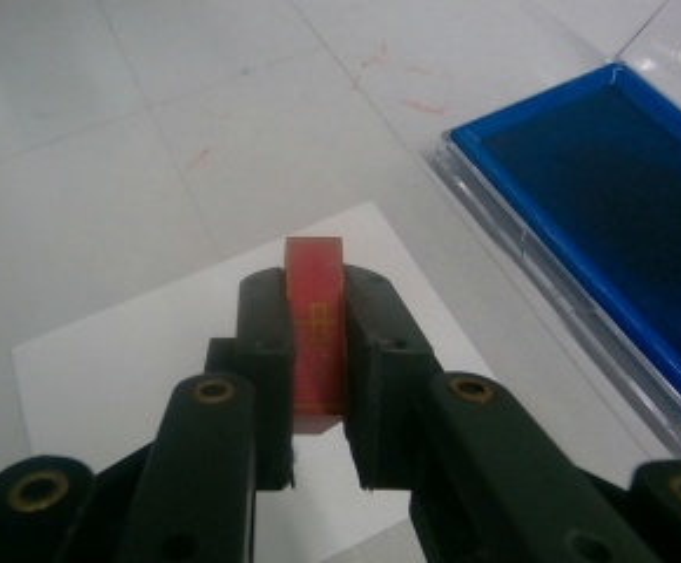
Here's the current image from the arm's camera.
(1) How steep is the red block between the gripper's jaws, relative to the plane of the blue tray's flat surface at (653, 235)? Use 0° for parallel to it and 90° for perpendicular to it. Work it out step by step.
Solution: Ends: upper (315, 236); lower (322, 432)
Axis, lower to upper (right, down, forward): [-0.06, -0.90, 0.43]
Other normal: [0.08, -0.47, -0.88]
Result: 3 deg
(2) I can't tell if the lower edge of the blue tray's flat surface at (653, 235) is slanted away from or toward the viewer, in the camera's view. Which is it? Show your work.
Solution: Normal (right, down, forward): [0.08, -0.47, -0.88]
Result: toward
